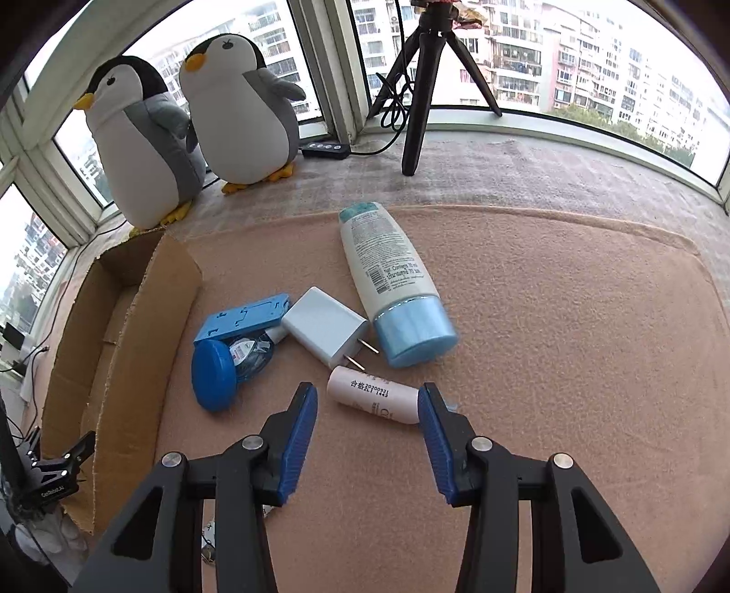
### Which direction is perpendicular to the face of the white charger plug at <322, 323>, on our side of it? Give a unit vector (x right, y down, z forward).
(-0.19, -0.54, -0.82)

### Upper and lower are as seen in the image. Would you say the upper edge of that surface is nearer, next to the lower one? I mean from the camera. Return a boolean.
False

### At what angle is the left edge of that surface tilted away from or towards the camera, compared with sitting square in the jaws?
Away by 11 deg.

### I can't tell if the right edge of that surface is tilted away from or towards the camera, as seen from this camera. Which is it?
Towards.

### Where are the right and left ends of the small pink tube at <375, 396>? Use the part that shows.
<422, 411> and <328, 380>

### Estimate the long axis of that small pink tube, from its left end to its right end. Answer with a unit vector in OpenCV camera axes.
(0.92, 0.23, -0.31)

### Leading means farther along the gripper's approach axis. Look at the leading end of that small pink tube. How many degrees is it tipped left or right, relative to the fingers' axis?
Left by 69 deg.

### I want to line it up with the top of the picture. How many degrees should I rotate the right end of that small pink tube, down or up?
Turn it up by 18 deg.

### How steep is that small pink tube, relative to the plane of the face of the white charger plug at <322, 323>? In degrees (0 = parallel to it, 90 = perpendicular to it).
2 deg.

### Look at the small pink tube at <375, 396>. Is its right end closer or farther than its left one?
Closer.

